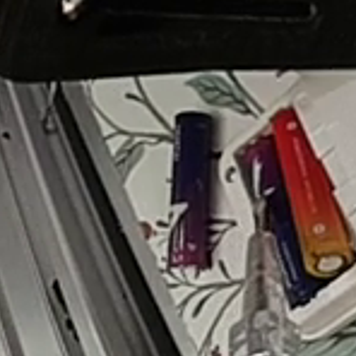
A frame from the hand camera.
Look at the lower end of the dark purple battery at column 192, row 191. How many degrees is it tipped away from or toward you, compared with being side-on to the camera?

12 degrees toward me.

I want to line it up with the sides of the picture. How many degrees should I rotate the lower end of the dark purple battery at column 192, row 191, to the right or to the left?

Turn it 2 degrees to the right.

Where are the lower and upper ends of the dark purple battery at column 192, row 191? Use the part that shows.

column 190, row 268 and column 194, row 113

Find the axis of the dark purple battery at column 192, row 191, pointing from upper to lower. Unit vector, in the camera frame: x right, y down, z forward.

x=-0.04, y=0.98, z=-0.21

